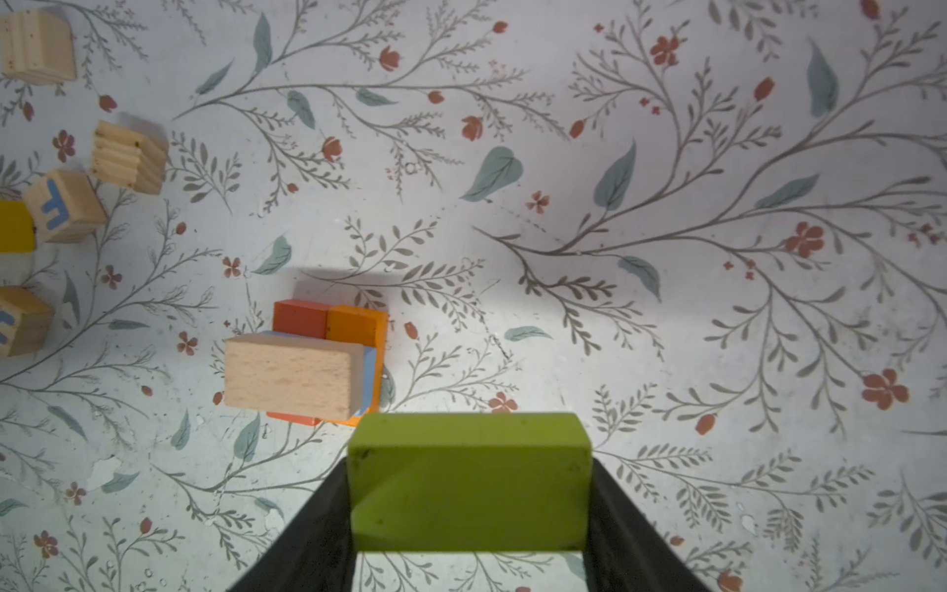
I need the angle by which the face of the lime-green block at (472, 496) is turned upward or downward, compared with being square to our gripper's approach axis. Up by 17 degrees
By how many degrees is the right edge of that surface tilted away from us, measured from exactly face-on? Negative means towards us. -1
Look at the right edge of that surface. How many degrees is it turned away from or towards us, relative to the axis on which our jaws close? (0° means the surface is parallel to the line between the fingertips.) Towards by 2 degrees
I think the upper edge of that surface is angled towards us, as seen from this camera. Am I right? Yes
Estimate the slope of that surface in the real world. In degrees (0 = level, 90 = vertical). 8 degrees
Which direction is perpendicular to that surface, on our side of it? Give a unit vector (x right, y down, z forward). x=-0.01, y=0.19, z=-0.98
